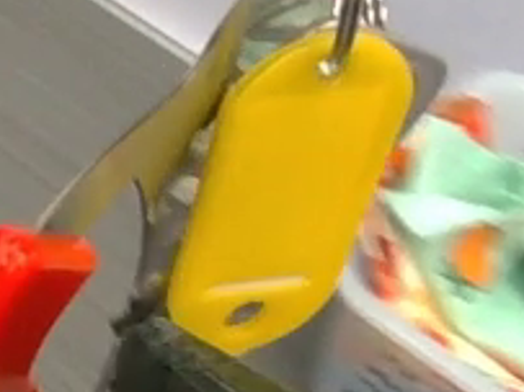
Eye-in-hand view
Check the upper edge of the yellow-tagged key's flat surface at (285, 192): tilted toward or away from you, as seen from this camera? toward
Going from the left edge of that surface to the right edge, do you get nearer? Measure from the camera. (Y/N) N
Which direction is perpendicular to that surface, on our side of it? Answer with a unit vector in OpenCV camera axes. (0.38, 0.60, -0.71)
